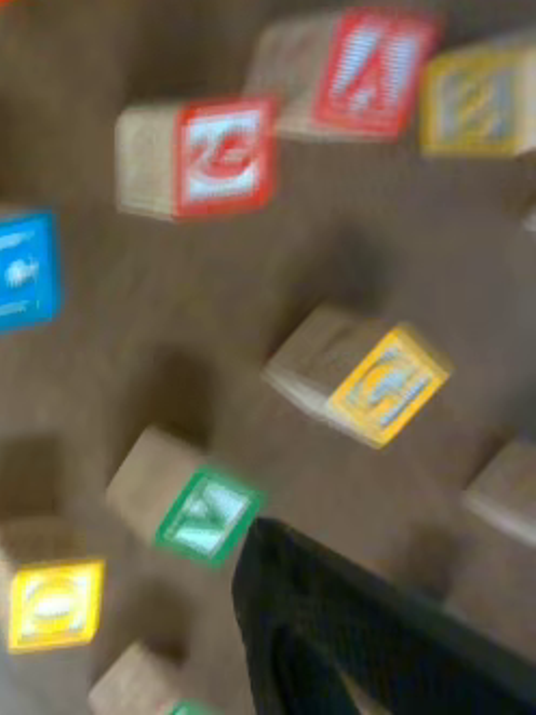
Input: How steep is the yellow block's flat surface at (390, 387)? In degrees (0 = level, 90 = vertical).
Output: 2 deg
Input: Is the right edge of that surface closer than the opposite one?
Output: nope
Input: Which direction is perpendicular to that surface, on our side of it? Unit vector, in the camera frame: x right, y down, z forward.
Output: (0.59, 0.33, -0.74)
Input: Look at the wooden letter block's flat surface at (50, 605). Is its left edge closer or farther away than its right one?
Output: closer
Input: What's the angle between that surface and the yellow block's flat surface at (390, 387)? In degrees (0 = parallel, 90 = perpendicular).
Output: 2 deg
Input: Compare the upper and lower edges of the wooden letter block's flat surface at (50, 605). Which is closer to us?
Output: the upper edge
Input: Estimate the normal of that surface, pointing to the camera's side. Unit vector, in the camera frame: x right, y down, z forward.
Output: (0.61, 0.30, -0.74)
